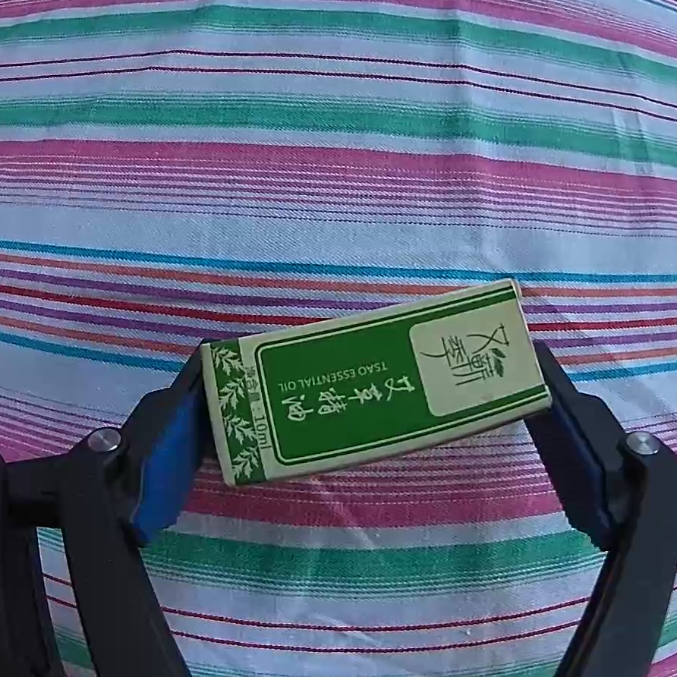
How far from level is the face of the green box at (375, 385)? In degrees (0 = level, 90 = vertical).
8 deg

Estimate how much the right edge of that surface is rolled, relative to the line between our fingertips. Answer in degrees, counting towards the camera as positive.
1

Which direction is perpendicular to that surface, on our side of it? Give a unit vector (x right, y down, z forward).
(-0.08, -0.22, -0.97)

